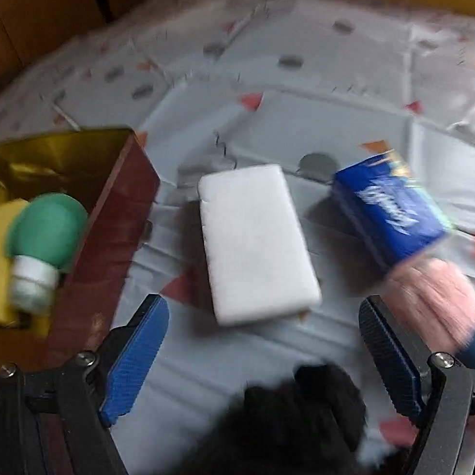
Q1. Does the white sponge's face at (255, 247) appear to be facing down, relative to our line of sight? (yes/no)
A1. no

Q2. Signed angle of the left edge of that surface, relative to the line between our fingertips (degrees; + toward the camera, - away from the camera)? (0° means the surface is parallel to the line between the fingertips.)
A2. -3

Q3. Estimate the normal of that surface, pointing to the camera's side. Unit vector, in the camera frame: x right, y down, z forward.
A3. (-0.11, -0.46, -0.88)

